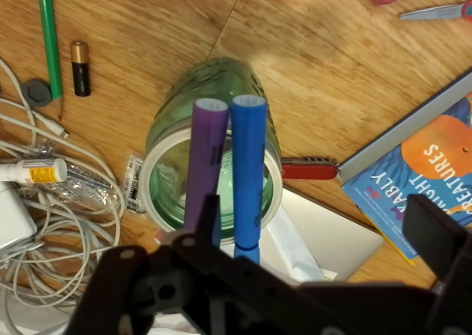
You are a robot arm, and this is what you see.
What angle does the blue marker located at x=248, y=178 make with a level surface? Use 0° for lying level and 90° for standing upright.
5 degrees
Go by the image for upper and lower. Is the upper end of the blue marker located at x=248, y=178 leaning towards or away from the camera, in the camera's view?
towards
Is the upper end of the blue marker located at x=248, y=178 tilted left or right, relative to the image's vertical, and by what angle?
right by 1 degree
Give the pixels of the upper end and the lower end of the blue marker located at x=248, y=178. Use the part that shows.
x=249, y=95 and x=246, y=263
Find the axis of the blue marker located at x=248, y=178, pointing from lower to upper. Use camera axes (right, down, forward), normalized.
(-0.01, -0.86, -0.51)
